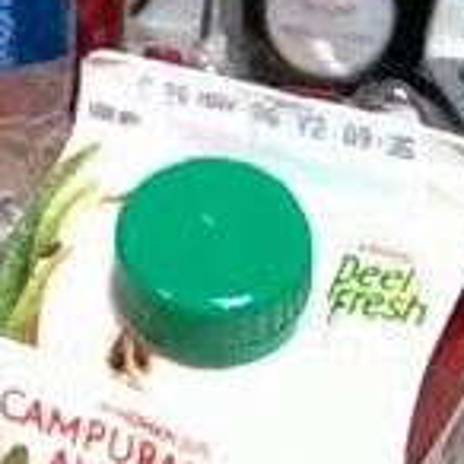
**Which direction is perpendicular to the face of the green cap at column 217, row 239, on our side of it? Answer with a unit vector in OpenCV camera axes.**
(0.00, -0.66, -0.75)

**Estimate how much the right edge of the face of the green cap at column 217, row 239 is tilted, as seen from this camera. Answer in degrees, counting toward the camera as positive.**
1

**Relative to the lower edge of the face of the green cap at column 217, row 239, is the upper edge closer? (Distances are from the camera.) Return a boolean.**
False

